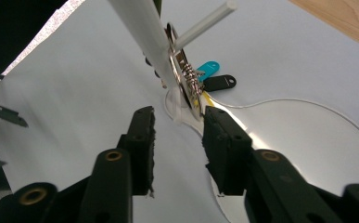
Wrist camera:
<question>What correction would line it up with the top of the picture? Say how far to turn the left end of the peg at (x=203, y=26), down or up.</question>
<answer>turn it 35 deg up</answer>
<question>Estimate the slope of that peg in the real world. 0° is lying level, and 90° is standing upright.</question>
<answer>32 deg</answer>
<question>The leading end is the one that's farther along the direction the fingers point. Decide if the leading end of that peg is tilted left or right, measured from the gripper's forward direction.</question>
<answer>left</answer>
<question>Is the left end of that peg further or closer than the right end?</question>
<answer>further</answer>
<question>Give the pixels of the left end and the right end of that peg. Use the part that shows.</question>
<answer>(x=174, y=46) and (x=235, y=3)</answer>
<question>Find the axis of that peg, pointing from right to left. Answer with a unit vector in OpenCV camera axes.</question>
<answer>[-0.72, 0.29, 0.63]</answer>
